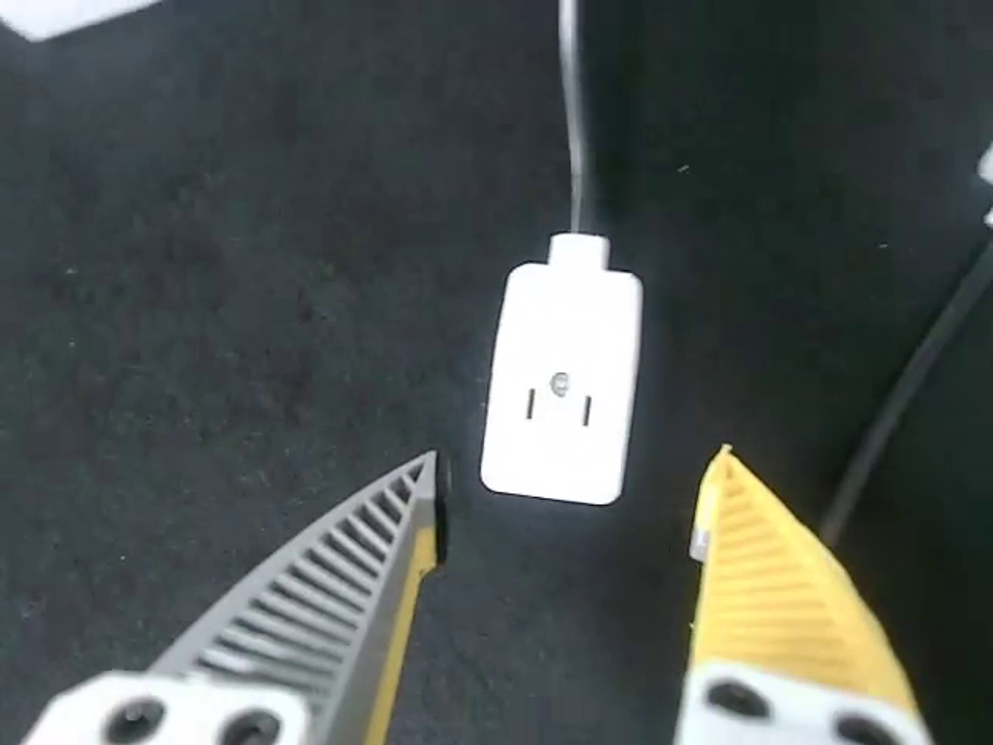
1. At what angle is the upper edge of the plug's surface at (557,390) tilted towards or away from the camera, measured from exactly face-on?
0 degrees
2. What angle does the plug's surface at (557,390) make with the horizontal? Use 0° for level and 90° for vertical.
3 degrees
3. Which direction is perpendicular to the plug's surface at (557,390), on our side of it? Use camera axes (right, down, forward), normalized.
(-0.11, -0.02, -0.99)
